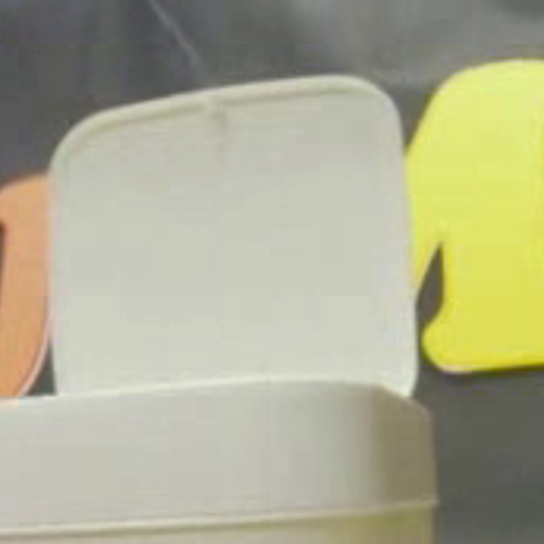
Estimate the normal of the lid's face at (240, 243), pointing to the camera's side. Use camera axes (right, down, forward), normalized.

(-0.27, -0.27, -0.92)

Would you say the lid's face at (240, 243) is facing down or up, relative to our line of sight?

up

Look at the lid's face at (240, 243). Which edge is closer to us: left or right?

right

